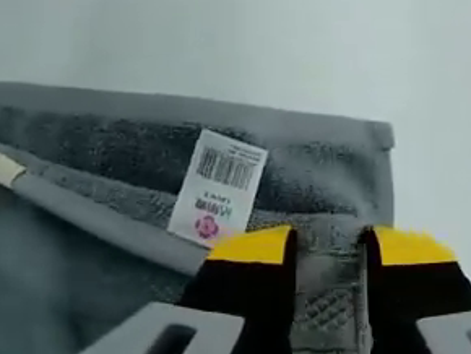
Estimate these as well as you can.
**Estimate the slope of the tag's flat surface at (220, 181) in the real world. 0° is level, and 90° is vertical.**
4 degrees

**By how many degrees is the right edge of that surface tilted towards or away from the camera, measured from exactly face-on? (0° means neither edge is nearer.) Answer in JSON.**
{"direction": "towards", "degrees": 9}

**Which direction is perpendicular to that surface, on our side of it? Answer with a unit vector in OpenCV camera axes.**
[-0.11, -0.12, -0.99]

